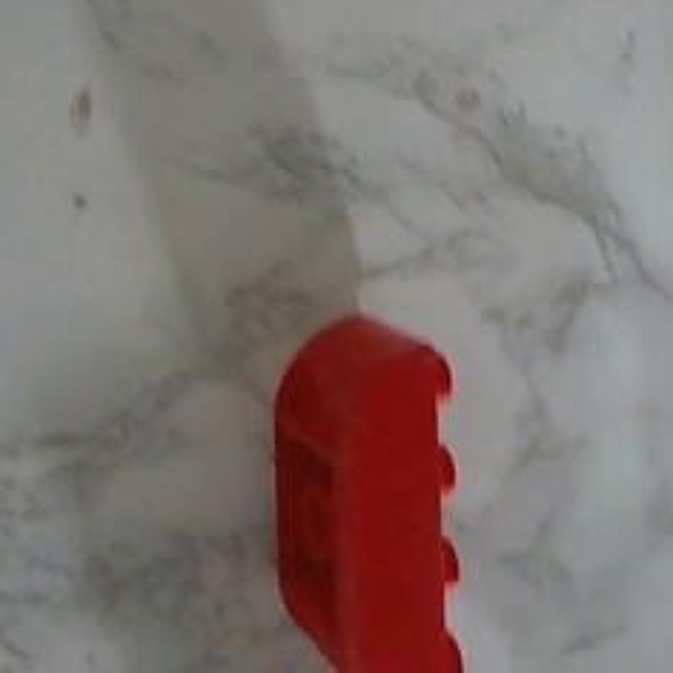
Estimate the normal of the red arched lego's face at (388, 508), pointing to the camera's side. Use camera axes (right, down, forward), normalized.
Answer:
(0.37, 0.17, -0.91)
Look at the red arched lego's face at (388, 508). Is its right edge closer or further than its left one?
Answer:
Further.
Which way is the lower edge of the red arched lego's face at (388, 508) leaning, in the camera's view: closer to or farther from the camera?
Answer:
Farther.
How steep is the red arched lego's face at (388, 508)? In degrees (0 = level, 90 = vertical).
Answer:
1°.
